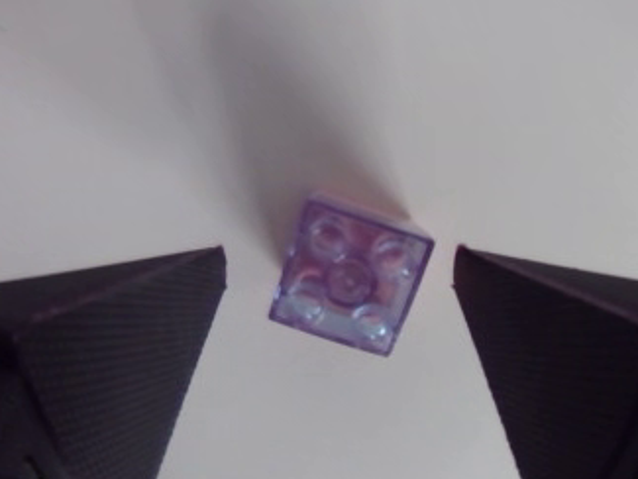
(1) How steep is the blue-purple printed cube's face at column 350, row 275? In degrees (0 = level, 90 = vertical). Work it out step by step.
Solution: Normal (right, down, forward): x=-0.07, y=0.21, z=-0.98
Up: x=-0.08, y=0.17, z=-0.98
Result: 2 degrees
